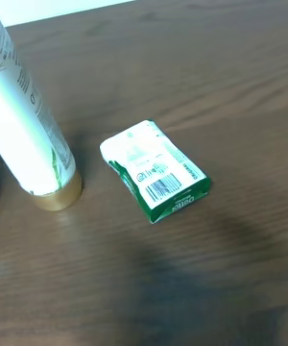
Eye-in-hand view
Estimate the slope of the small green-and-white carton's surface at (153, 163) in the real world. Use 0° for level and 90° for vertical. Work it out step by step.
Normal (right, down, forward): x=-0.16, y=-0.61, z=-0.78
Up: x=-0.12, y=-0.64, z=-0.76
Result: 3°
